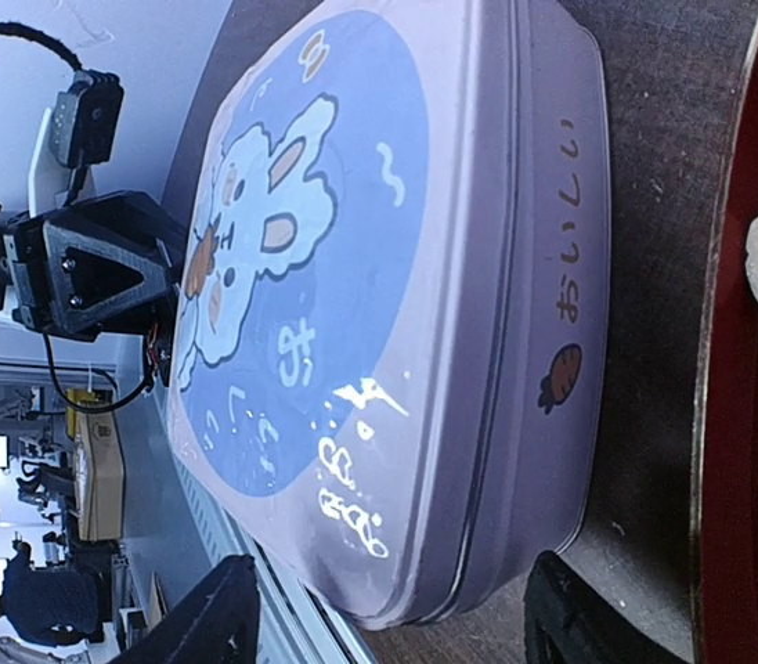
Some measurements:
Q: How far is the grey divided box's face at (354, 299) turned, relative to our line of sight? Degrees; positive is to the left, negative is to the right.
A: 52
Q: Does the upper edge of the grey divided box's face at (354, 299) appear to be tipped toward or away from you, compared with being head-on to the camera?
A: away
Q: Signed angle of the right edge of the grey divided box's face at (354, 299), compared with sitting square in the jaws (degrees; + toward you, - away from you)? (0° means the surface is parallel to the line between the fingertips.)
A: 47
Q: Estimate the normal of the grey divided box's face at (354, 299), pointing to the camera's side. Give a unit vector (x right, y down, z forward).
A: (-0.75, -0.11, -0.65)
